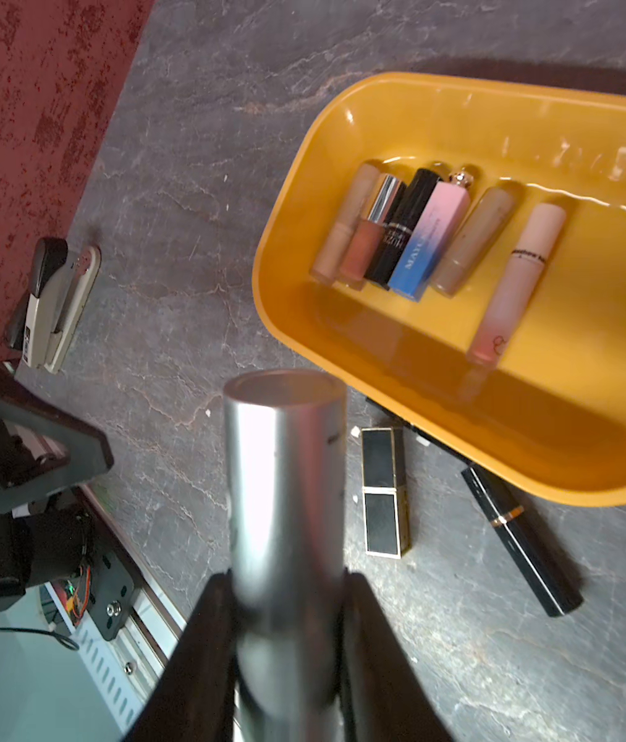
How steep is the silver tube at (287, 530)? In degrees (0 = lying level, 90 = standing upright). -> 16°.
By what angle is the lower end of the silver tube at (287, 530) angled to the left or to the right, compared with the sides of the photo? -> 0°.
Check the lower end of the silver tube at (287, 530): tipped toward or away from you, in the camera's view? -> Away from me.
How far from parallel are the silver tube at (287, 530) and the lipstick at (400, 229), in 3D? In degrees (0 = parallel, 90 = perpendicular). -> 27°.
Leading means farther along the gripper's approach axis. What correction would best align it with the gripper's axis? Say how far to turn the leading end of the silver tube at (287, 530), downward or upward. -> Turn it downward by 74°.
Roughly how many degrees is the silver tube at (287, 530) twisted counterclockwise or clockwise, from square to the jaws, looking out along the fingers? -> 0°.
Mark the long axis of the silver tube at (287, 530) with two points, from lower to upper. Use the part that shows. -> (287, 739) and (287, 370)
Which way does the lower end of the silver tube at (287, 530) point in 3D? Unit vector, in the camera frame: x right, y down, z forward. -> x=-0.01, y=0.98, z=0.20
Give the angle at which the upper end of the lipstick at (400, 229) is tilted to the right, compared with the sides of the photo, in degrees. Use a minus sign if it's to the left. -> 26
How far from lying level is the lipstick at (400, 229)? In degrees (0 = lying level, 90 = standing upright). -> 1°.
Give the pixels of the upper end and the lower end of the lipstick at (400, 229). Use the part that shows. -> (429, 169) and (374, 282)
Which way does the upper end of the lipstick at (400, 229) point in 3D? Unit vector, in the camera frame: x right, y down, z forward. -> x=0.46, y=-0.88, z=-0.11
